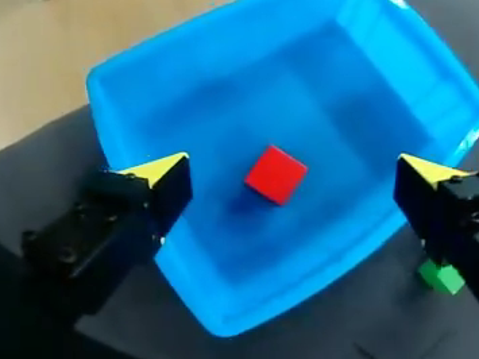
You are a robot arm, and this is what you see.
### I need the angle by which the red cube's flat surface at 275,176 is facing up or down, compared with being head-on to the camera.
6° up

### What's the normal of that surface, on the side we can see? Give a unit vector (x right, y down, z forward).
(0.01, -0.09, -1.00)

